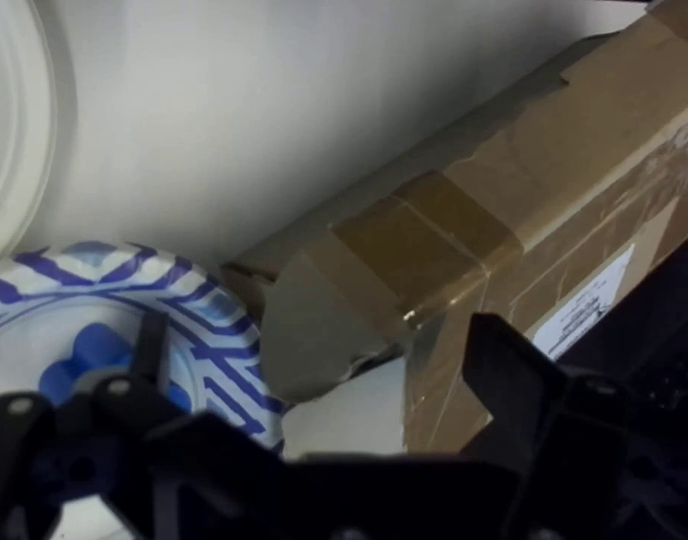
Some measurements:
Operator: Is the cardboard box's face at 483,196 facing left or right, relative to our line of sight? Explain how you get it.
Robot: Normal (right, down, forward): x=0.23, y=-0.54, z=-0.81
Result: right
